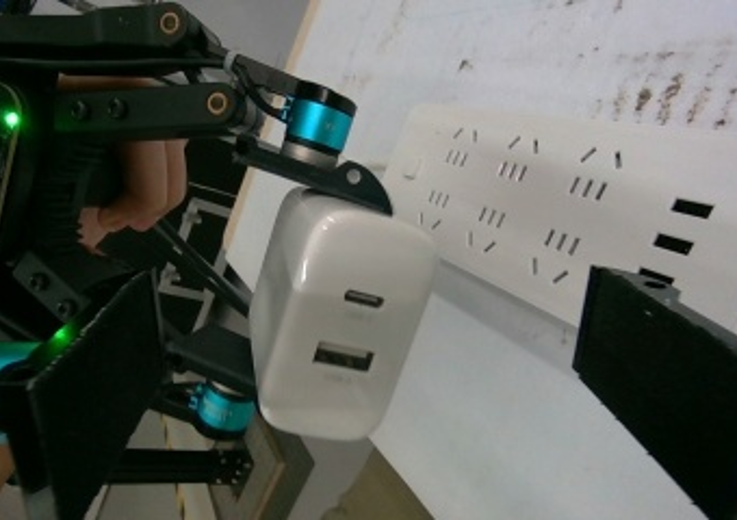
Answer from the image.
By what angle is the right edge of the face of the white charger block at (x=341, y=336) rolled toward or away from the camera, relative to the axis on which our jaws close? Away by 5 degrees
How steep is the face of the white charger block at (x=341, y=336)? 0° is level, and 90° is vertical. 68 degrees
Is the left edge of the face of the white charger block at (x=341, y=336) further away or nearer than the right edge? Nearer
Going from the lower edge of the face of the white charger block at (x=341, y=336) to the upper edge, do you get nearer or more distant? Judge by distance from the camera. Nearer
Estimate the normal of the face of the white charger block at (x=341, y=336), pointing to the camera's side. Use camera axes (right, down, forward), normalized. x=0.19, y=0.24, z=-0.95
